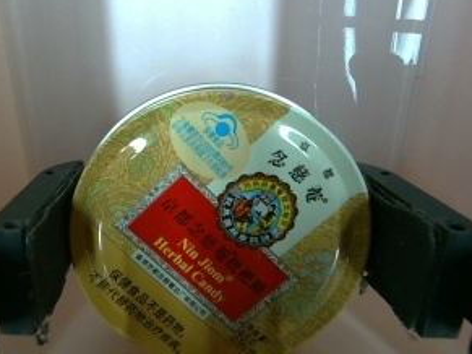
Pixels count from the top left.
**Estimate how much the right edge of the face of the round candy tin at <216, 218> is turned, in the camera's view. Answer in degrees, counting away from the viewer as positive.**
6

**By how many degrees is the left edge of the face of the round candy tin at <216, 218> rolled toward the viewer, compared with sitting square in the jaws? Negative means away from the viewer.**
-1

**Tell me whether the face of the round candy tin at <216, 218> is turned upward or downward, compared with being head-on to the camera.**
down

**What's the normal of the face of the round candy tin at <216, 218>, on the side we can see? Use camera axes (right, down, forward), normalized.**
x=0.15, y=0.22, z=-0.96

